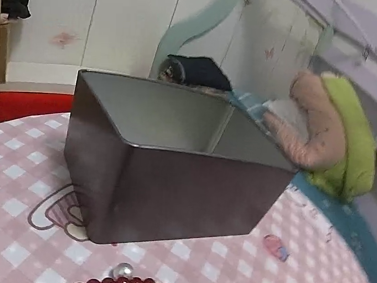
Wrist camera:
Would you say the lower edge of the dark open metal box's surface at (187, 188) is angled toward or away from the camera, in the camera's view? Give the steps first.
Normal (right, down, forward): x=0.45, y=0.57, z=-0.68
Result: Away
